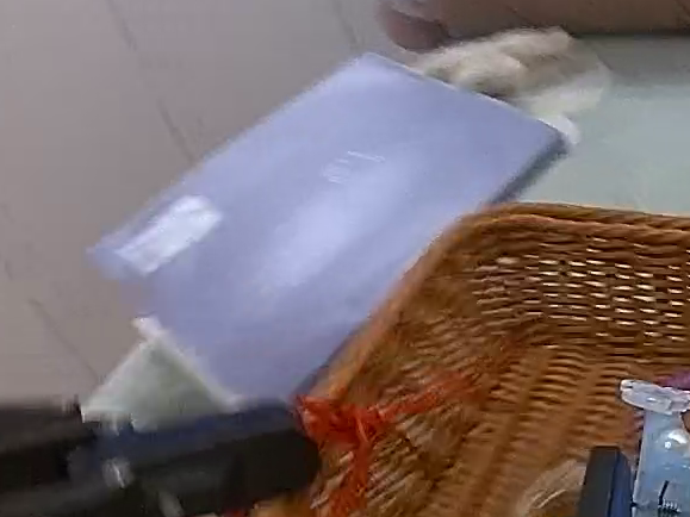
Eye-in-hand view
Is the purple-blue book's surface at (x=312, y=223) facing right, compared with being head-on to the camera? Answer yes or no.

no

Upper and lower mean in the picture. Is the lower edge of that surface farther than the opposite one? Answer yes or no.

no

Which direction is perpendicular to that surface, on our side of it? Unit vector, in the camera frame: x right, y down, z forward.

x=-0.20, y=-0.67, z=-0.72

